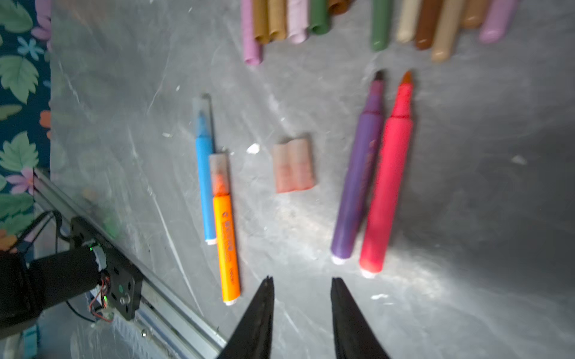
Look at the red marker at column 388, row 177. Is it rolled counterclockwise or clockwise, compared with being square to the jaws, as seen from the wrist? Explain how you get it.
Ends: upper column 409, row 71; lower column 368, row 278
Axis, lower to upper (right, down, forward): (0.14, -0.98, -0.17)
Fingers: (0.04, -0.48, 0.88)
Result: CW.

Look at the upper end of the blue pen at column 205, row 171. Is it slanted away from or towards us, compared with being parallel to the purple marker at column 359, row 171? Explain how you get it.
Ends: upper column 201, row 94; lower column 209, row 245
Axis, lower to upper (right, down, forward): (-0.06, -1.00, -0.01)
Other ends: upper column 382, row 70; lower column 338, row 264
Other axis, lower to upper: (0.18, -0.97, -0.19)
Result: Away.

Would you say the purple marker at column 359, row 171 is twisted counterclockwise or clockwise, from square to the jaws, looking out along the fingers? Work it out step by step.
Ends: upper column 382, row 70; lower column 338, row 264
Axis, lower to upper (right, down, forward): (0.18, -0.97, -0.19)
Fingers: (0.04, -0.48, 0.88)
Result: CW.

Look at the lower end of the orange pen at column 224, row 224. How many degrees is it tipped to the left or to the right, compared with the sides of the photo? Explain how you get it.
Ends: lower column 232, row 304; upper column 217, row 153
Result: Right by 6°.

